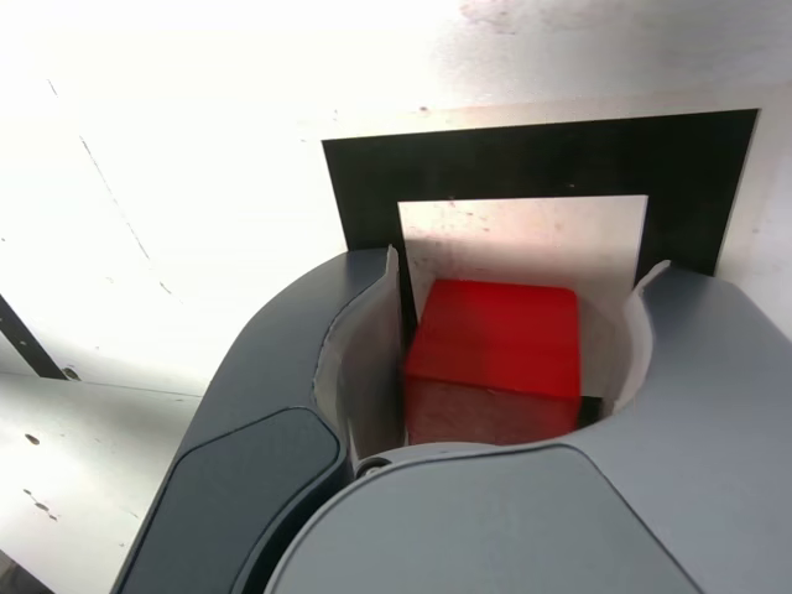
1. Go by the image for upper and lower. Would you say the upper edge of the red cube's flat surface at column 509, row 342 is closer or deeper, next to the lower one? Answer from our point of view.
Deeper.
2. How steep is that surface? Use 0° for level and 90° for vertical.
87 deg.
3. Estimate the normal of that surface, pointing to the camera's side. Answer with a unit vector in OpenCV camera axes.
(-0.08, -0.76, -0.64)
